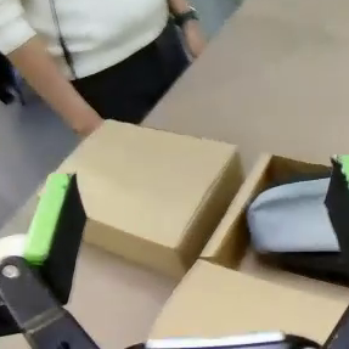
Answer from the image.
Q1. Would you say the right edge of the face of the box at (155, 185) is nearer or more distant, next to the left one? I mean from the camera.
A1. Nearer.

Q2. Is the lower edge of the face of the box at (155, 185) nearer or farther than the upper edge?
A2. Nearer.

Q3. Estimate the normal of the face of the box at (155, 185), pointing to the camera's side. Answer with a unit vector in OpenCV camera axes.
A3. (-0.25, -0.65, -0.72)

